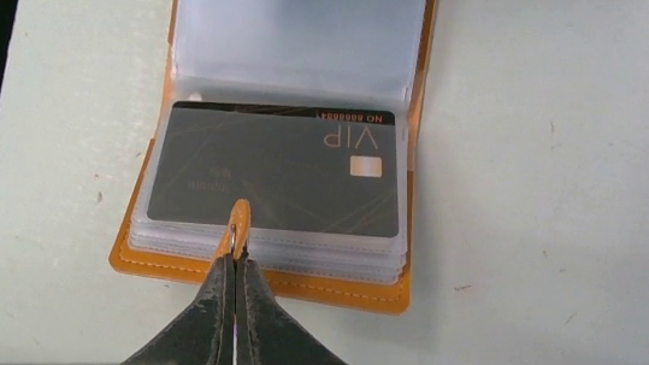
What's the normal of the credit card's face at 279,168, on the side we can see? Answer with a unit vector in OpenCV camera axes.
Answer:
x=0.06, y=-0.53, z=-0.85
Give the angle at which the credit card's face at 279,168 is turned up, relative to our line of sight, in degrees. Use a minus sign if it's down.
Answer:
33
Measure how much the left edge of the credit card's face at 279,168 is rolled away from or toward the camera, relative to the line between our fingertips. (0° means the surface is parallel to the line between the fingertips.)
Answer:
5° away
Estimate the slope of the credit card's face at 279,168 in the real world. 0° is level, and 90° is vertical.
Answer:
30°
